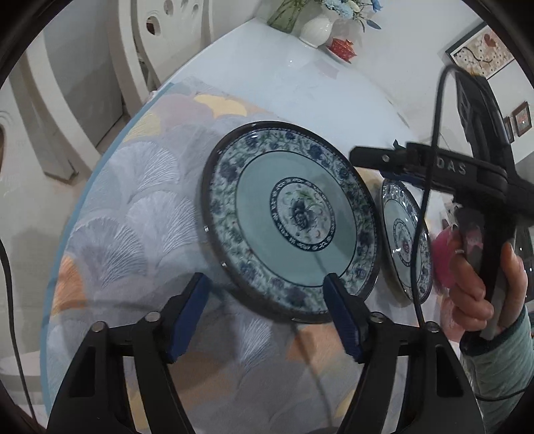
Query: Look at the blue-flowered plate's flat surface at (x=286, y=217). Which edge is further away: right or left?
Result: the right edge
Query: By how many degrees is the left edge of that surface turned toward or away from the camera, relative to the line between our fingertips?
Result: toward the camera by 24 deg
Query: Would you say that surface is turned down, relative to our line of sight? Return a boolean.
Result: false
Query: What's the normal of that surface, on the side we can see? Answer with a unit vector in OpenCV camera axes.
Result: [0.44, -0.36, -0.82]
